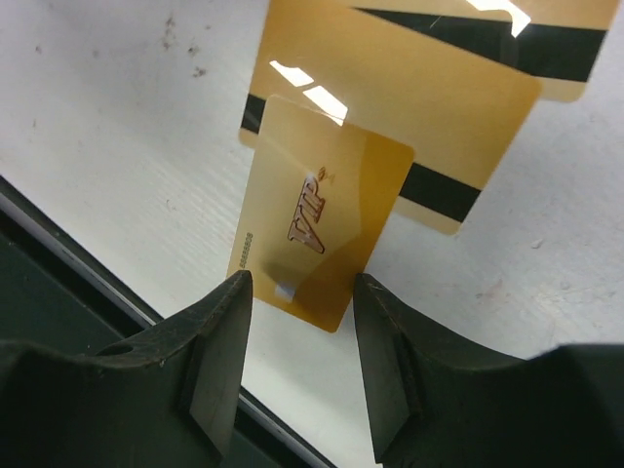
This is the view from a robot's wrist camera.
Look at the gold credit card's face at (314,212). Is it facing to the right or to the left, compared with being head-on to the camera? to the left
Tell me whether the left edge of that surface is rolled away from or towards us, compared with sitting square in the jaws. away from us
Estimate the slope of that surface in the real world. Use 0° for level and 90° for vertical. 1 degree
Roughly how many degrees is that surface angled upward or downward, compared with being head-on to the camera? downward by 22 degrees
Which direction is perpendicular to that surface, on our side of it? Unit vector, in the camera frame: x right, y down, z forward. (-0.32, 0.40, -0.86)
